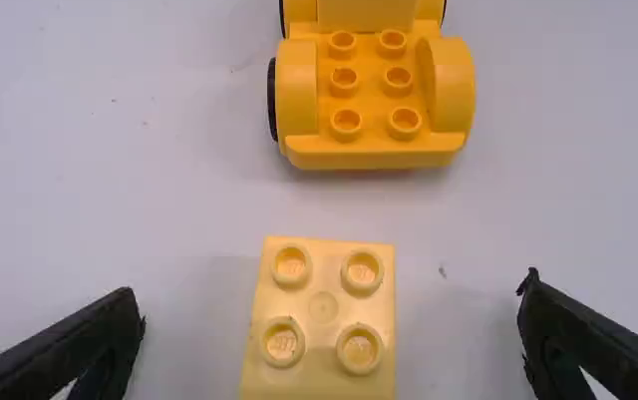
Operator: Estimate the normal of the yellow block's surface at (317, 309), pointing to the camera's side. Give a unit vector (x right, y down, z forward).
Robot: [-0.01, -0.39, -0.92]
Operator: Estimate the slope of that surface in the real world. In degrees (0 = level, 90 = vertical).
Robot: 3 degrees
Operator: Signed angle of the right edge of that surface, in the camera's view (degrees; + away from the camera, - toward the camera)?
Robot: -1
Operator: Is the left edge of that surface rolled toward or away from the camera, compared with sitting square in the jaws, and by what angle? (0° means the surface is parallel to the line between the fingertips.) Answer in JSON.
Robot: {"direction": "toward", "degrees": 1}
